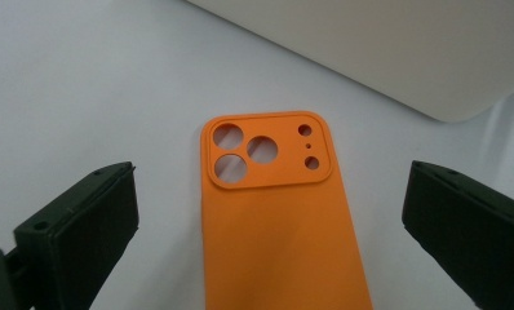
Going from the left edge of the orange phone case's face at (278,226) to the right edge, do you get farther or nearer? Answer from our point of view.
Farther.

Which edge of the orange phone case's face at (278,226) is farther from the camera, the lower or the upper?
The upper edge.

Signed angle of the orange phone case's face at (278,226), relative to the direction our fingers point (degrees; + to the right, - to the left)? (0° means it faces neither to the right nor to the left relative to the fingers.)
2

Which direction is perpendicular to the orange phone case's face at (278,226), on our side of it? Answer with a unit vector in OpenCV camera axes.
[0.08, -0.38, -0.92]

